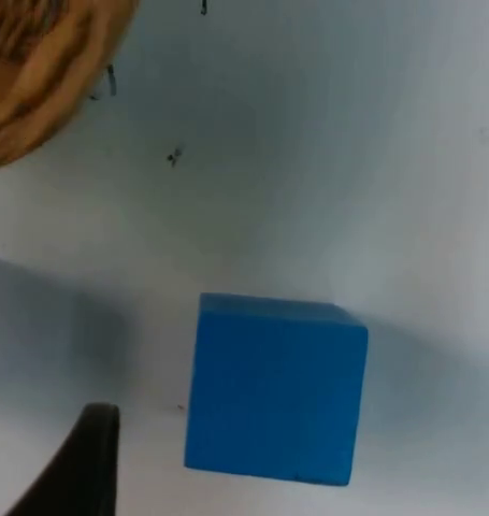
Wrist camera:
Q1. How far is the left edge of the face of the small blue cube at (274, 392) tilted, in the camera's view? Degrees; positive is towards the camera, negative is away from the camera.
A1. 6

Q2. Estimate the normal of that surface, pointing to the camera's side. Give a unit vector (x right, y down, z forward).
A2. x=0.06, y=0.01, z=-1.00

